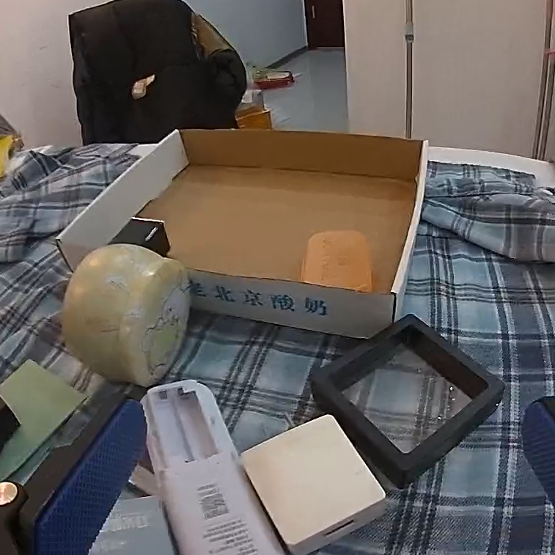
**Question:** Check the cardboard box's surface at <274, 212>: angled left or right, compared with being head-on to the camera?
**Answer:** Left

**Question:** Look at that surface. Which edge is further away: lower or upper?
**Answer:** The upper edge

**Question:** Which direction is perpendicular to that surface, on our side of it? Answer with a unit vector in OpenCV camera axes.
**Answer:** x=-0.14, y=-0.73, z=-0.67

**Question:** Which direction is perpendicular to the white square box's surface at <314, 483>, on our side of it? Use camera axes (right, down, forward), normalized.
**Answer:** x=-0.13, y=-0.77, z=-0.63

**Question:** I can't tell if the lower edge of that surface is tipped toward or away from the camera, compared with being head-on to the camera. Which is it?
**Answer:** Toward the camera

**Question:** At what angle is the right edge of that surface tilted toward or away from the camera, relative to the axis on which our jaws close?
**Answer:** 4 degrees toward the camera

